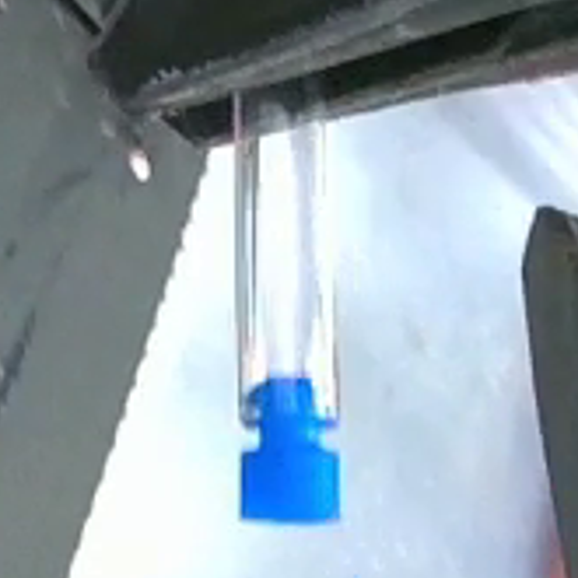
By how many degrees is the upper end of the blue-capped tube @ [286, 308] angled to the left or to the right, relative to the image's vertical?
left by 1 degree
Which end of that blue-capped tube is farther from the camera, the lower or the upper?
upper
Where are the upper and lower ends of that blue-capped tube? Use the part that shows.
[283, 102] and [290, 523]
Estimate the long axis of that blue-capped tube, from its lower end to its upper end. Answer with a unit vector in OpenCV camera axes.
(-0.02, -0.97, 0.23)
